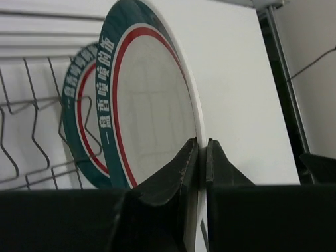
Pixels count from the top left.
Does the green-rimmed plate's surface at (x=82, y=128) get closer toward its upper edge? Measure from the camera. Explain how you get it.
Normal (right, down, forward): [-0.50, 0.17, -0.85]
Result: yes
